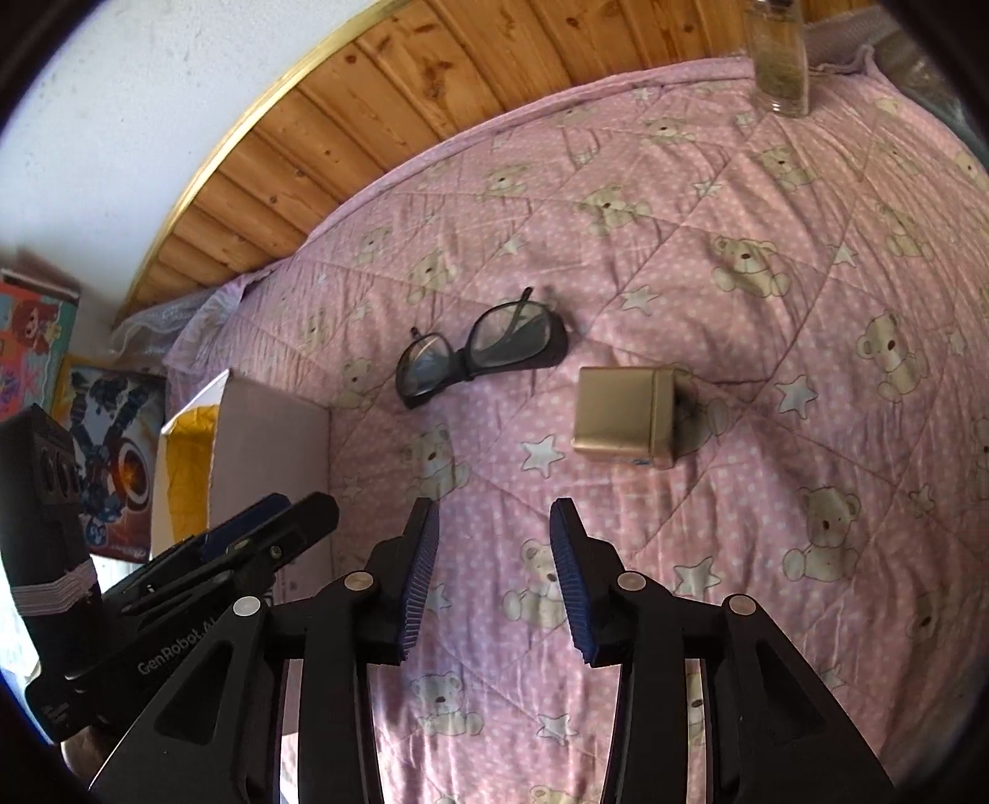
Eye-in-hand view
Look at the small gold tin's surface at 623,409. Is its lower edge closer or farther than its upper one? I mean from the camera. closer
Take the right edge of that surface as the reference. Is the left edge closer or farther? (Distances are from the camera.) farther
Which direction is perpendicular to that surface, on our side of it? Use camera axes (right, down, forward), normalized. [-0.48, -0.26, -0.84]
